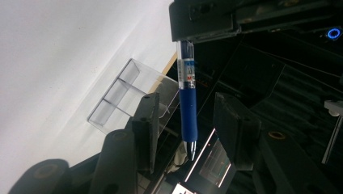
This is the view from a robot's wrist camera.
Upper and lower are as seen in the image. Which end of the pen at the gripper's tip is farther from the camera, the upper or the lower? The lower end.
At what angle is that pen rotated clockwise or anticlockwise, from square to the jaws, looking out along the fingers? 5 deg anticlockwise.
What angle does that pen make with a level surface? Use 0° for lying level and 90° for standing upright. 29 deg.
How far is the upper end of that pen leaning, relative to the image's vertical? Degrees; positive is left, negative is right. 3
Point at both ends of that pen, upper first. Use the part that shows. (x=184, y=40) and (x=191, y=160)
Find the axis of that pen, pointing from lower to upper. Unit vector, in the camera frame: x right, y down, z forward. x=-0.07, y=-0.97, z=-0.21
